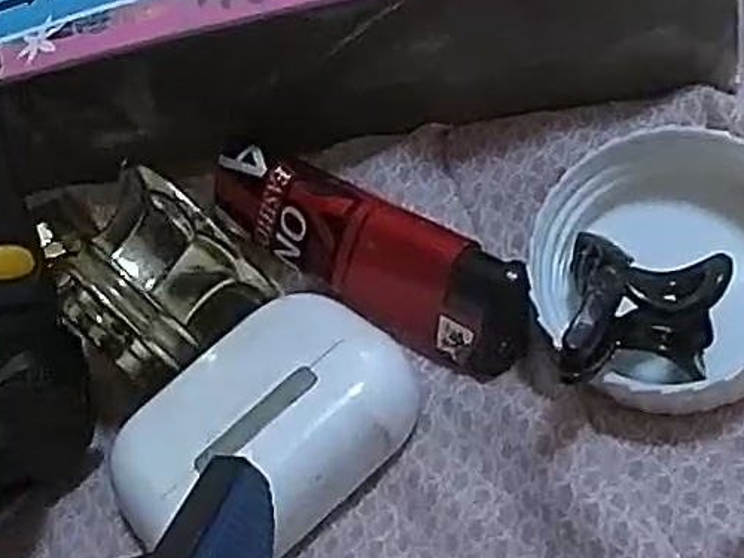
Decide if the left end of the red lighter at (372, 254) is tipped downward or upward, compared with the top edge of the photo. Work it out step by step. Ends: left (218, 160); right (527, 346)
Result: Upward.
